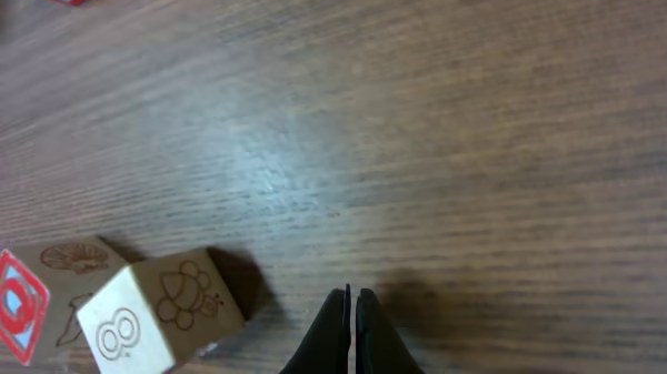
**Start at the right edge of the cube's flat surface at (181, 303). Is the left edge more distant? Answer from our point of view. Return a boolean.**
false

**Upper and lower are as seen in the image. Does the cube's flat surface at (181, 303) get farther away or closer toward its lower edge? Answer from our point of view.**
closer

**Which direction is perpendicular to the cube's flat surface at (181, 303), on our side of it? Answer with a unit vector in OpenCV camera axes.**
(0.74, -0.54, -0.40)

